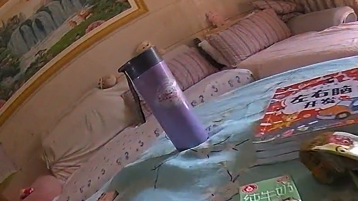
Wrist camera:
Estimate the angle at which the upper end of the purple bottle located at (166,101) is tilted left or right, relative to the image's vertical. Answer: left by 32°
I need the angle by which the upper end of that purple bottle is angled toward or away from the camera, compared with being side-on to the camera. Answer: toward by 5°
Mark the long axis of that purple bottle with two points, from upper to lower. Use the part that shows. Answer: (137,54) and (196,148)
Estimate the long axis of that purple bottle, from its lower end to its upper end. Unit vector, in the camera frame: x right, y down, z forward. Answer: [-0.53, -0.84, -0.11]
